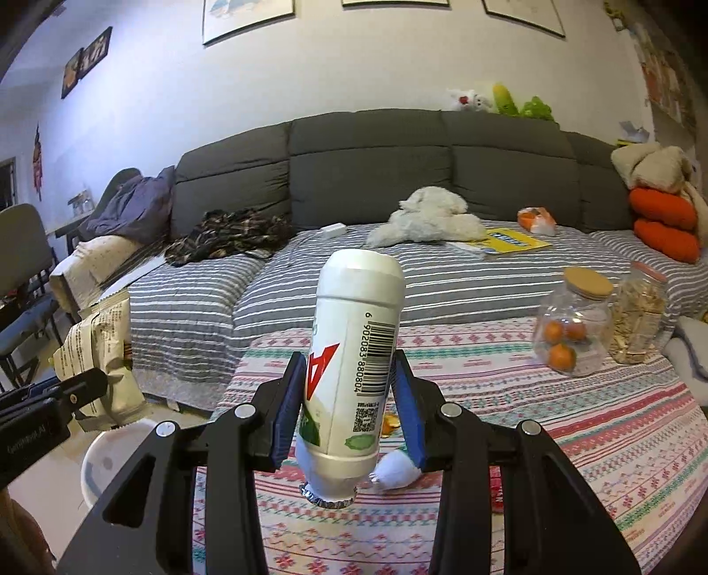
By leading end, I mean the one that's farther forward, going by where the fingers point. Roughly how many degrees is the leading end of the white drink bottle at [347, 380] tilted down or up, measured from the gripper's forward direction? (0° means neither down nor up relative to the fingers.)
Up by 72°.
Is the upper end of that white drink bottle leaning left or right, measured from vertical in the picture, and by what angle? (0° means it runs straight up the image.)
Right by 7°.
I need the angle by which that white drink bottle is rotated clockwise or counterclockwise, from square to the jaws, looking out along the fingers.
Clockwise by 7°.
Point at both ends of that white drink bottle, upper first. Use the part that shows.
[363, 249] and [330, 509]
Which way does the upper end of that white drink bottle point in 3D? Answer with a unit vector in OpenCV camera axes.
x=0.12, y=-0.99, z=0.08
